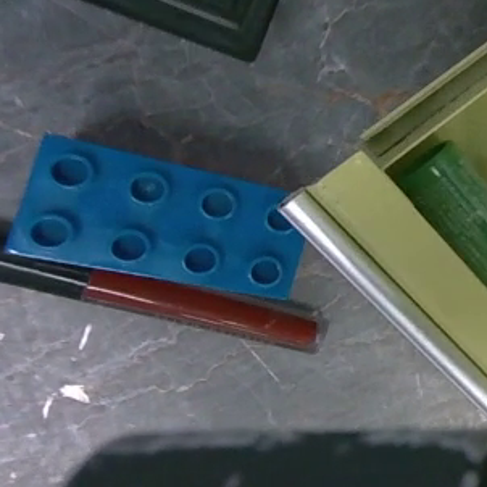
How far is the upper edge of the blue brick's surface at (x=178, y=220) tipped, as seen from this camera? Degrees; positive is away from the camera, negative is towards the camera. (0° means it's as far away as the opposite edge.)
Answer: -4
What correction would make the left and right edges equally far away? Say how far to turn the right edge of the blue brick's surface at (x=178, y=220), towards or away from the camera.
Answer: turn it 4 deg away from the camera
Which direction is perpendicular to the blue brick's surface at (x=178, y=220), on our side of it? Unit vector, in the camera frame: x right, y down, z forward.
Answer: [0.00, 0.09, -1.00]
